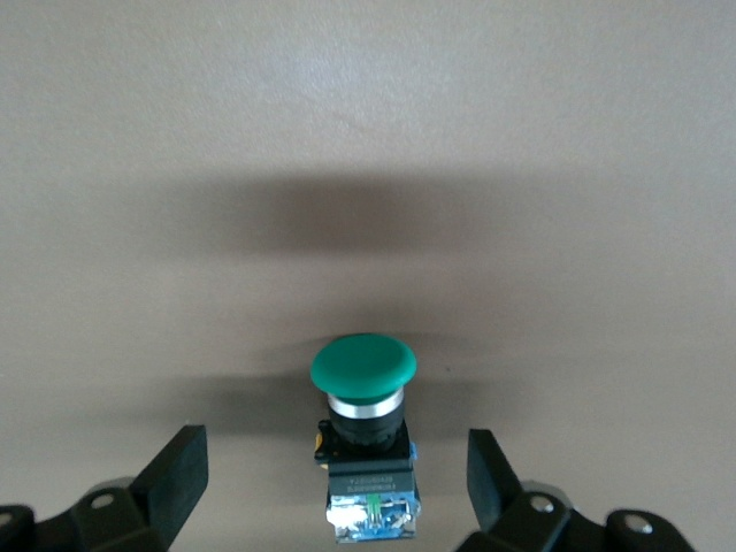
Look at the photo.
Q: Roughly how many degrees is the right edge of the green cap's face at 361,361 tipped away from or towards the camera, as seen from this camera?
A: 7° towards
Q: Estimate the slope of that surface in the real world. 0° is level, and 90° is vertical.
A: 80°
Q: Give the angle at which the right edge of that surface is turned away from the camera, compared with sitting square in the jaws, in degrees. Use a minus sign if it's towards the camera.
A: -3
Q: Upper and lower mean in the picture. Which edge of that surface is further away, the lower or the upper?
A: Upper
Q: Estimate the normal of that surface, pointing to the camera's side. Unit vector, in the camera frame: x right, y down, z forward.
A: [-0.06, -0.90, -0.43]
